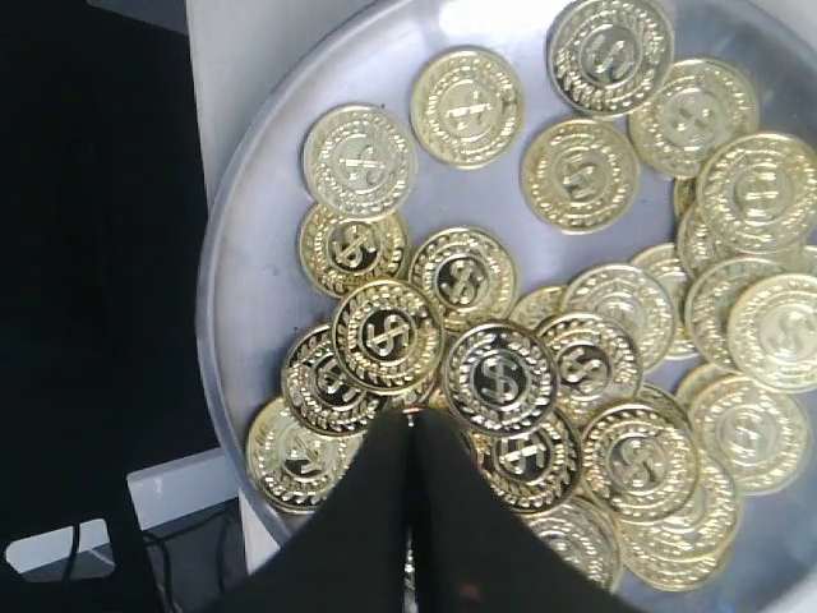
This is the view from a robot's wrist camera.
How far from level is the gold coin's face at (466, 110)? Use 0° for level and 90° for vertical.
7 degrees
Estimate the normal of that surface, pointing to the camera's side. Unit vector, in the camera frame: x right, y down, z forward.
(-0.02, 0.13, -0.99)
